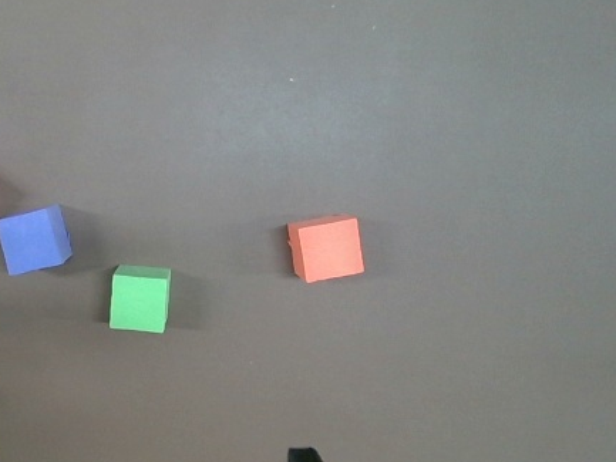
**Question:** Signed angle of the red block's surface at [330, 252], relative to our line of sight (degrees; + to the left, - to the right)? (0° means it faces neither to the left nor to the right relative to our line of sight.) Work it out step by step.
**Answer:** Normal (right, down, forward): (0.21, 0.11, -0.97)
Result: -14

